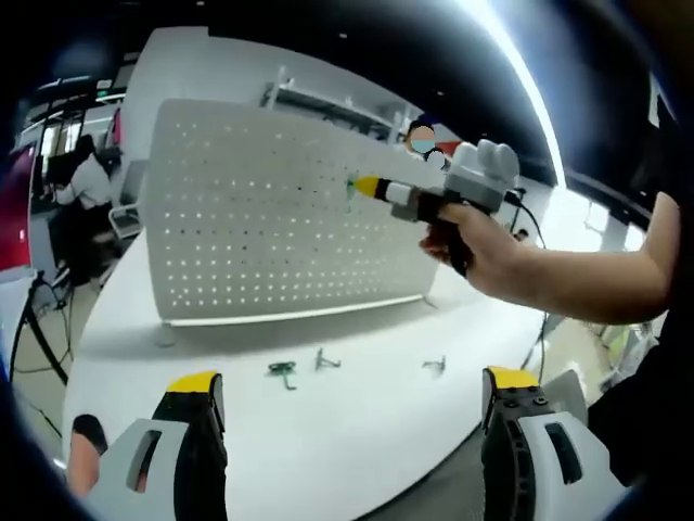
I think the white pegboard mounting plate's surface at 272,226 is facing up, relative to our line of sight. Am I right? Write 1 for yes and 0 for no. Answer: 0
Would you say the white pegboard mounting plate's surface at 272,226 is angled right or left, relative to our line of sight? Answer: Right
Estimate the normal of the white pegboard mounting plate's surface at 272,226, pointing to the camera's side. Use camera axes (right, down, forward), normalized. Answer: (0.50, 0.43, -0.75)
